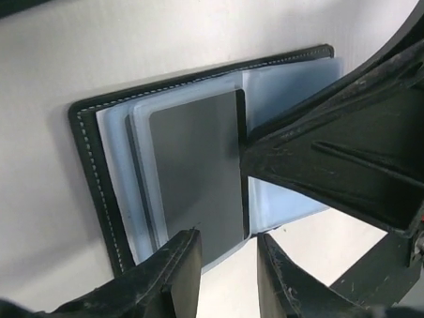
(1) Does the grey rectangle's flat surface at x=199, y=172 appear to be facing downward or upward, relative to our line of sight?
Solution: downward
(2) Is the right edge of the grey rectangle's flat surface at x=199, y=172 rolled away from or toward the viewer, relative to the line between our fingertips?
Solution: away from the viewer
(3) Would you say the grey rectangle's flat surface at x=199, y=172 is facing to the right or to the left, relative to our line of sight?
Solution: to the right
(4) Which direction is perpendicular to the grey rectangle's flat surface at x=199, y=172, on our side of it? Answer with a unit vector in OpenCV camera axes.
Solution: (0.61, 0.25, -0.76)
